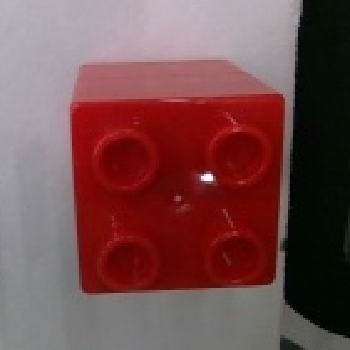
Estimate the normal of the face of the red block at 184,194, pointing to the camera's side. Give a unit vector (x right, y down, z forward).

(0.11, 0.31, -0.94)

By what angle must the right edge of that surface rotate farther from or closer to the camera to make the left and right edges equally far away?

turn it closer to the camera by 8 degrees

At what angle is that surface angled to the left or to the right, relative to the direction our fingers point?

right by 1 degree

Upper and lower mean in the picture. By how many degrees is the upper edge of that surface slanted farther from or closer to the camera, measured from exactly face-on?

closer by 21 degrees

